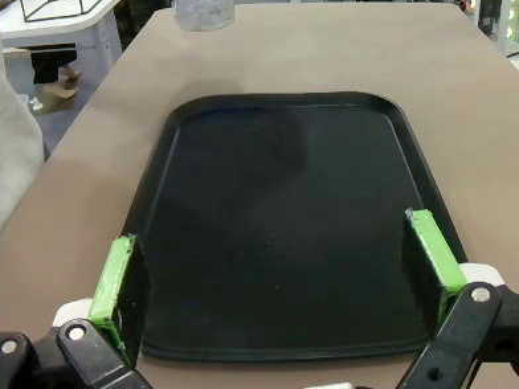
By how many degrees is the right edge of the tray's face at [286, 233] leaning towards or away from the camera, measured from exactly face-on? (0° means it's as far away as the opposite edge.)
1 degree towards.
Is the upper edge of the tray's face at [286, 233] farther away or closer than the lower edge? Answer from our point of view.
Farther away.
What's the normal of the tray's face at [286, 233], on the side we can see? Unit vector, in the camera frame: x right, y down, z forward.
x=-0.05, y=-0.76, z=-0.65
